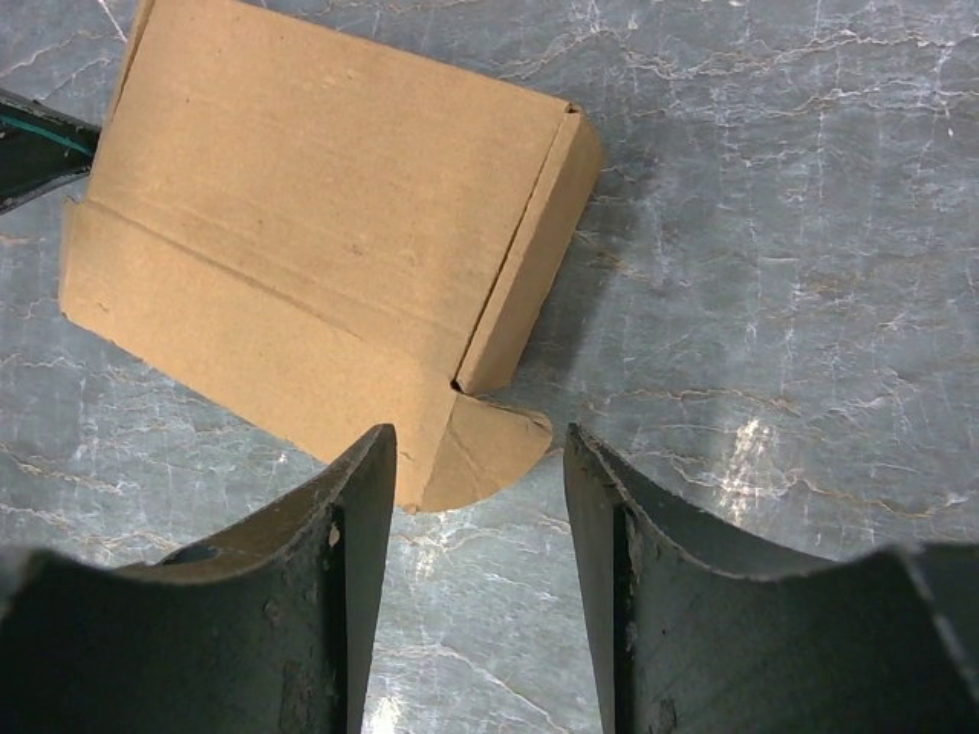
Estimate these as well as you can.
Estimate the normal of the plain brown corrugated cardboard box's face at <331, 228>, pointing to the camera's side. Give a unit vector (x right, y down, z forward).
[-0.31, 0.00, -0.95]
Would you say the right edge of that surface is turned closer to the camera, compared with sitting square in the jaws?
Yep.
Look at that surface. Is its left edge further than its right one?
Yep.
